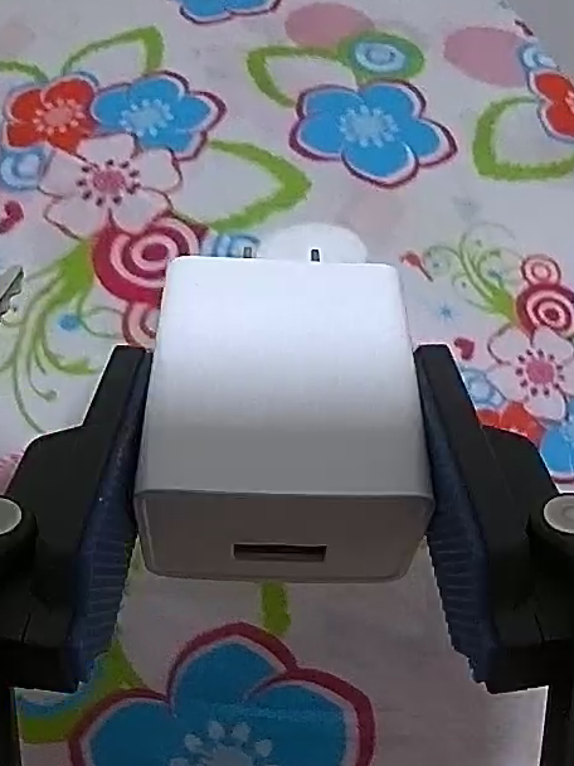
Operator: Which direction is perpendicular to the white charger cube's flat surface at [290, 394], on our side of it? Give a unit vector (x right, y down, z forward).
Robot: (-0.01, -0.57, -0.82)
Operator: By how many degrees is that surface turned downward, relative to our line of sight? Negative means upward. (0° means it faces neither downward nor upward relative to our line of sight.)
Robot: -34
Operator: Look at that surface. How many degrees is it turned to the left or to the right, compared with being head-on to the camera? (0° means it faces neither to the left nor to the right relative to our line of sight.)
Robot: To the left by 1 deg
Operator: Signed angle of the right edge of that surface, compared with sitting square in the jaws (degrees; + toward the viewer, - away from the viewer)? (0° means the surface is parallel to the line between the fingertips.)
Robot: 1
